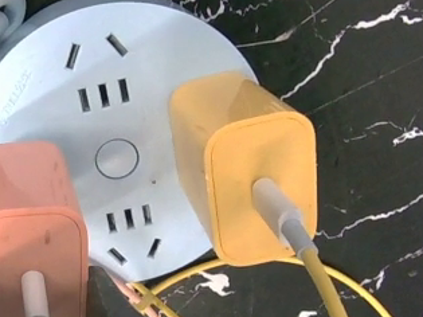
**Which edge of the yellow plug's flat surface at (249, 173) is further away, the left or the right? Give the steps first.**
Normal (right, down, forward): x=0.25, y=0.32, z=-0.91
Result: the right edge

